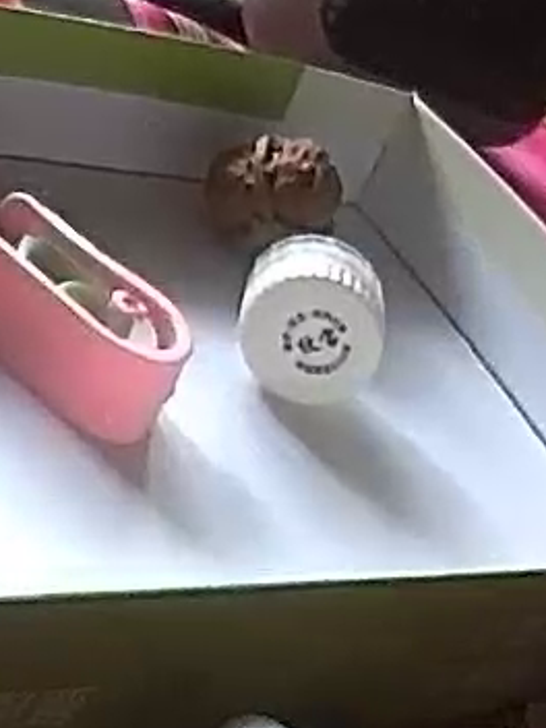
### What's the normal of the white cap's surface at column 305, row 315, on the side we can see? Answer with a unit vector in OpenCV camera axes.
(-0.05, 0.45, -0.89)

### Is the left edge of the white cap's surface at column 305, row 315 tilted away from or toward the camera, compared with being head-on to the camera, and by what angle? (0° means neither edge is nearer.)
away by 1 degree

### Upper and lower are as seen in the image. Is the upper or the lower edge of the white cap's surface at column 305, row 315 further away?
lower

